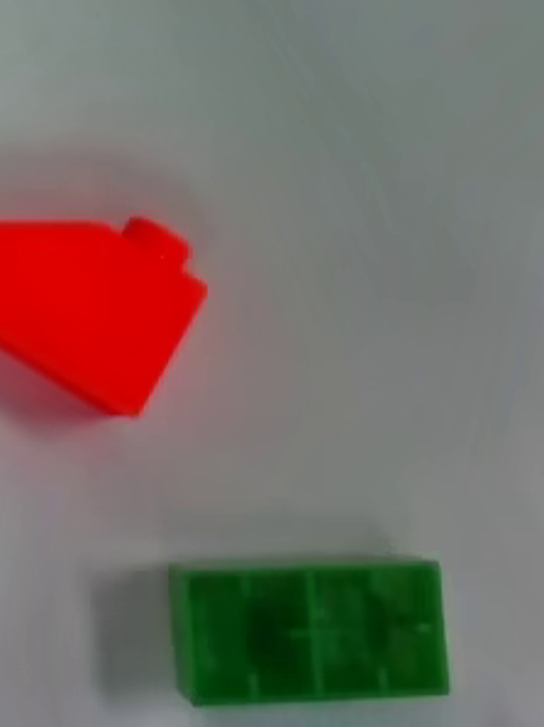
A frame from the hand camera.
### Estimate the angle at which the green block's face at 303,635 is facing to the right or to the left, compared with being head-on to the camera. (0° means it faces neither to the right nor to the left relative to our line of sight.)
11 degrees to the right.

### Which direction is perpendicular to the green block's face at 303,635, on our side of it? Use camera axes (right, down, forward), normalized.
[0.17, -0.12, -0.98]

